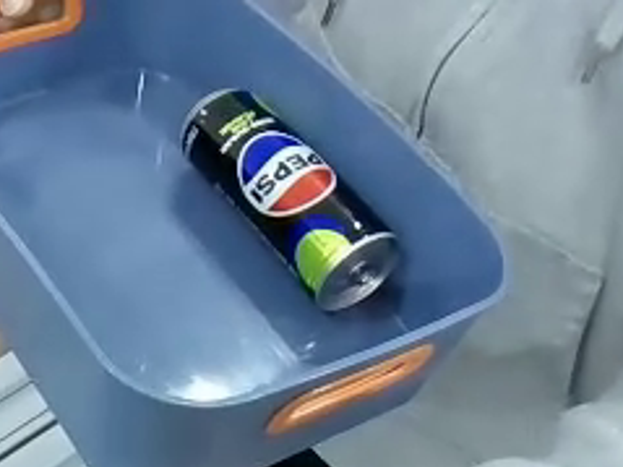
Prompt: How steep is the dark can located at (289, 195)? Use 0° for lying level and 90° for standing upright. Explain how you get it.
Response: Ends: upper (200, 102); lower (373, 292)
Axis, lower to upper (right, down, forward): x=-0.59, y=-0.69, z=0.42
Up: x=0.21, y=-0.64, z=-0.74
Result: 0 deg

